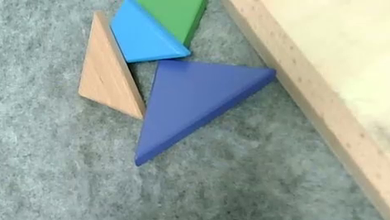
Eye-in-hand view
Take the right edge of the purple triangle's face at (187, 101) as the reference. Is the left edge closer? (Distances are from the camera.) No
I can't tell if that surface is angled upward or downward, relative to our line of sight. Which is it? Upward
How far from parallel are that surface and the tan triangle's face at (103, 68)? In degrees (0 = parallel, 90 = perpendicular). 10°
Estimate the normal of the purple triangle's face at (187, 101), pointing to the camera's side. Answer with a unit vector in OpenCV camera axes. (-0.11, -0.49, -0.87)
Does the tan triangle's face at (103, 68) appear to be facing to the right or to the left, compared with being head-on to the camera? To the left
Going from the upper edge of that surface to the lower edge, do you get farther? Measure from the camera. No
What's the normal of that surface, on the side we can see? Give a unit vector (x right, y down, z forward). (-0.17, -0.34, -0.92)
